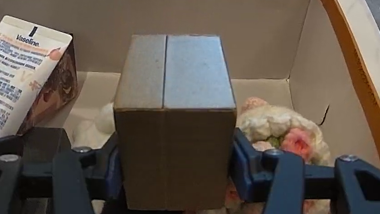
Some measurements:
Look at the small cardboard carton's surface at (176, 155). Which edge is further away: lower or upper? the lower edge
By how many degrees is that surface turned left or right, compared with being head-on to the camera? 0°
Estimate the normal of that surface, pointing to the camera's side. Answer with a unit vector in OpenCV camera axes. (0.03, 0.56, -0.83)
